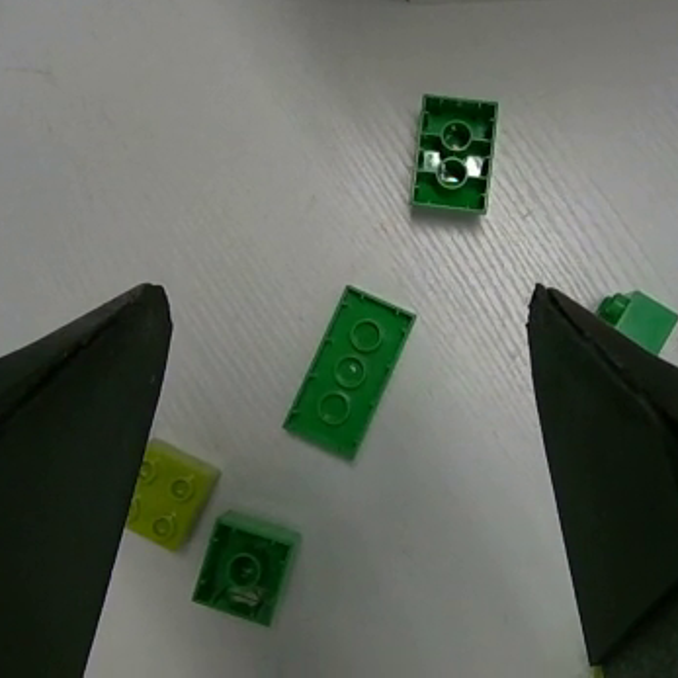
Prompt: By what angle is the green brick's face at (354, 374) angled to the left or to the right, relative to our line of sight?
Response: 8° left

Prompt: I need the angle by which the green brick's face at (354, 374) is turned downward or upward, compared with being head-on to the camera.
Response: 0°

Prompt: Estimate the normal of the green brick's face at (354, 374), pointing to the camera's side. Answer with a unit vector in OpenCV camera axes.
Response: (-0.16, -0.05, -0.99)

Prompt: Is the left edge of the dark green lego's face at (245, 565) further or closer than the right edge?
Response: Further

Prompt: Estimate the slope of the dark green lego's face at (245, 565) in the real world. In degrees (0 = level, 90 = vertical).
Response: 1°

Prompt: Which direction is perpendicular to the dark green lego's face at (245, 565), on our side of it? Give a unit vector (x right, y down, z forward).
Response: (-0.10, -0.05, -0.99)

